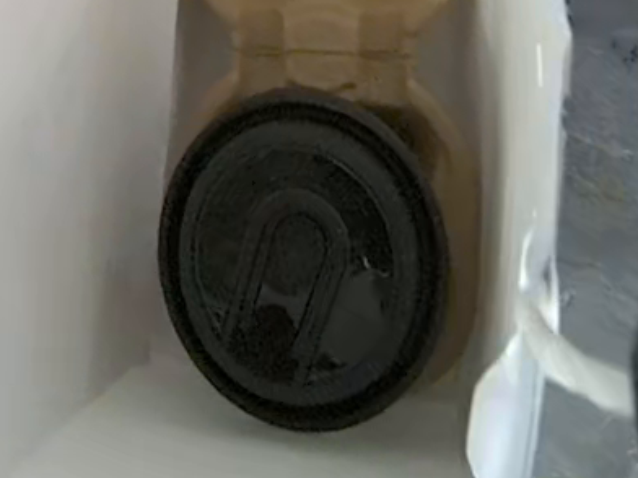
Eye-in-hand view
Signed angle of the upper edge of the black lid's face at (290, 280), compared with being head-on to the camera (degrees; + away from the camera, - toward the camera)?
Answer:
-6
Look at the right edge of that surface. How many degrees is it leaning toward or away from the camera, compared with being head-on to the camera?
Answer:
5 degrees toward the camera
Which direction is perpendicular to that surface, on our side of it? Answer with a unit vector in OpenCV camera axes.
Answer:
(-0.07, 0.07, -1.00)
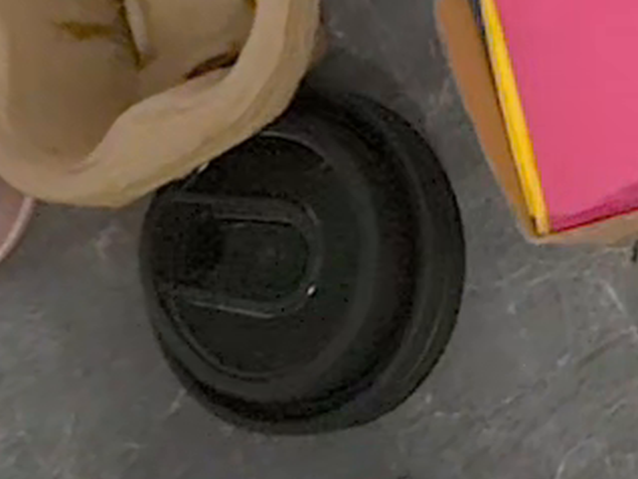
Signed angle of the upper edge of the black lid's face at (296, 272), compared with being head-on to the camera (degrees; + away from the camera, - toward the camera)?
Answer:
4
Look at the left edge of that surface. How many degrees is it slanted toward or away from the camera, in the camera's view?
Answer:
31 degrees away from the camera
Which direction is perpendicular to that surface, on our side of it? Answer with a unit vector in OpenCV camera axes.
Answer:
(-0.50, -0.08, -0.86)
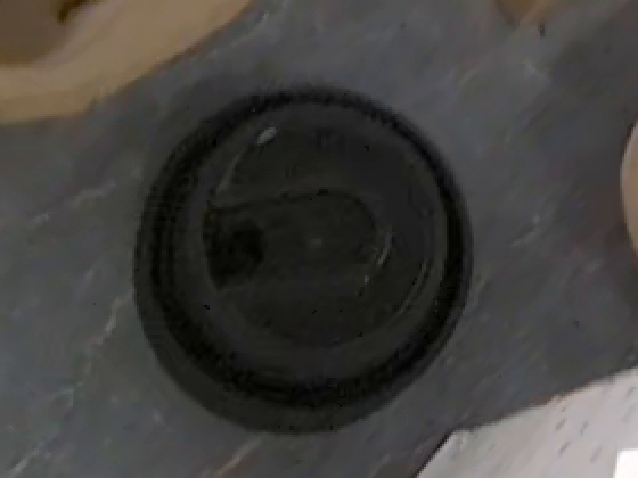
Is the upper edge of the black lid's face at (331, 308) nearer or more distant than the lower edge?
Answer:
more distant
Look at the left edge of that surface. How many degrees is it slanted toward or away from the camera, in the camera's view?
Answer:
9 degrees toward the camera
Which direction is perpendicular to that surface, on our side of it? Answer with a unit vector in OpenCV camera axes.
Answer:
(0.15, -0.21, -0.97)
